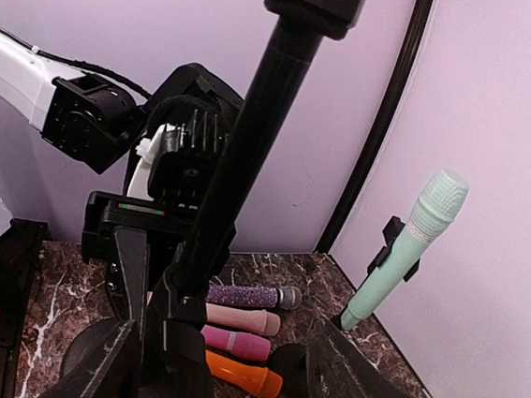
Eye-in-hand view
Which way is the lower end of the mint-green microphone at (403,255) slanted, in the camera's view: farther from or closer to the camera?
farther
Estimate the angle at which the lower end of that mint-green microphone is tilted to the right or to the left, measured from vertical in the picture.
37 degrees left
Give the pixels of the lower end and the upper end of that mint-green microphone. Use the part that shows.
(341,328) and (457,175)
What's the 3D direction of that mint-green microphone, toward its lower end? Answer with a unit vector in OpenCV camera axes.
x=-0.32, y=0.78, z=0.54
